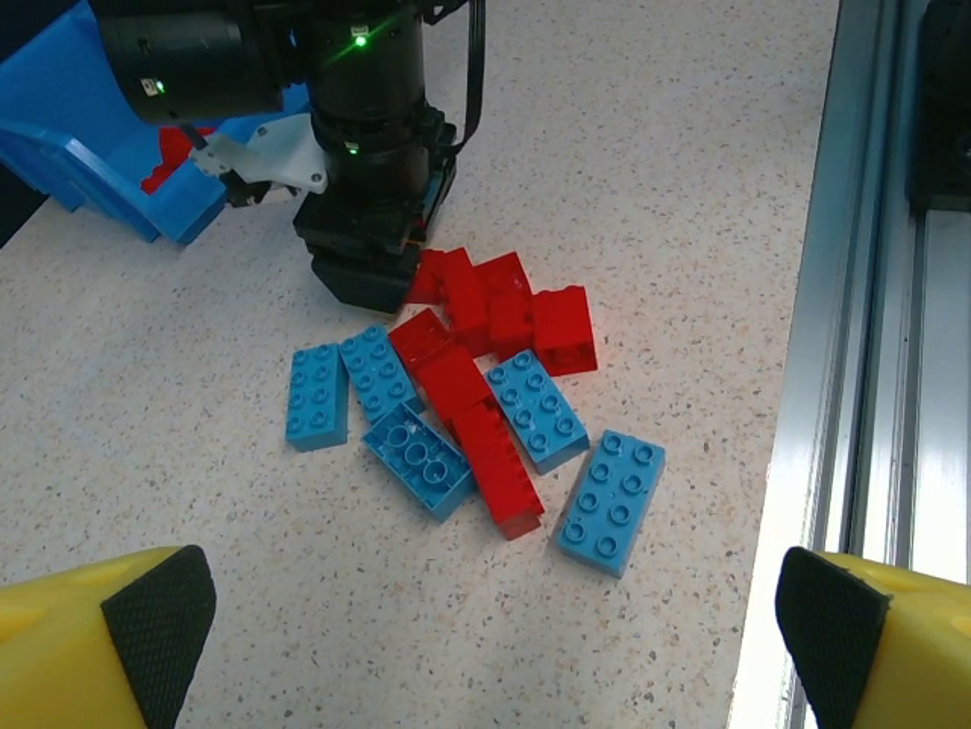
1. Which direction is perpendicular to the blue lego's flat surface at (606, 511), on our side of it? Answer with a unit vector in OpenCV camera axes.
[-0.24, -0.52, -0.82]
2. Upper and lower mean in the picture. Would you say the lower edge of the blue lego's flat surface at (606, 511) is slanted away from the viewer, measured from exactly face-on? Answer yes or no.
no
